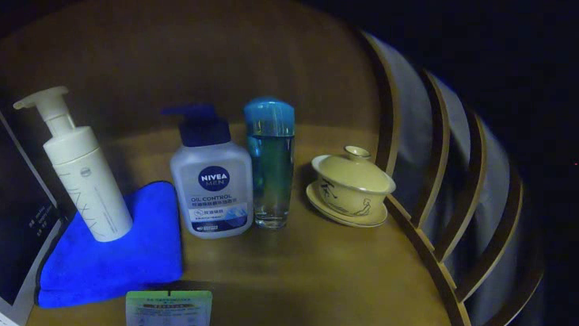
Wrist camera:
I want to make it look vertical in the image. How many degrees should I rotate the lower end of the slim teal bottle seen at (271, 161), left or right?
turn it left by 2°
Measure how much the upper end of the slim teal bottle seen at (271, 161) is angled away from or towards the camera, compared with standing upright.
towards by 2°
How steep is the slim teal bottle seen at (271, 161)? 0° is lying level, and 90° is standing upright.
88°
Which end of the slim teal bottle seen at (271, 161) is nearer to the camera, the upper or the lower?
upper
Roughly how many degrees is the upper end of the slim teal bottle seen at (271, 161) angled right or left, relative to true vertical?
right by 1°
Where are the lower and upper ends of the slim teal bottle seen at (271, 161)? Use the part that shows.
(270, 228) and (265, 97)
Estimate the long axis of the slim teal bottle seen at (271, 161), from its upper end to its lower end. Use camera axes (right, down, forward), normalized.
x=-0.07, y=0.89, z=0.46
